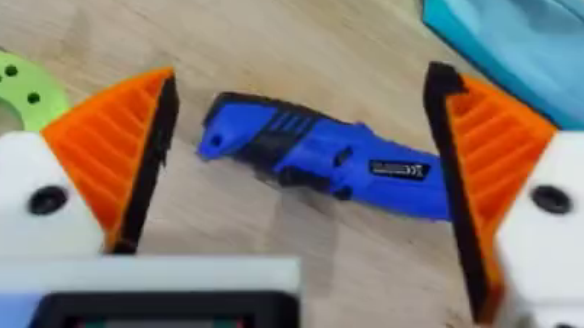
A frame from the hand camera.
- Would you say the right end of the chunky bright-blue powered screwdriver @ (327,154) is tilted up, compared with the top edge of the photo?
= no
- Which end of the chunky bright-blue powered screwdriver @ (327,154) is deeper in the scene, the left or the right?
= the right end
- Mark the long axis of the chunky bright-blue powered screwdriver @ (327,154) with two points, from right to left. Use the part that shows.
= (453,198) and (207,113)
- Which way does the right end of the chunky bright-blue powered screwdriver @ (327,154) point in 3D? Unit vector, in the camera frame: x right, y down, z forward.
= [0.90, 0.29, 0.32]
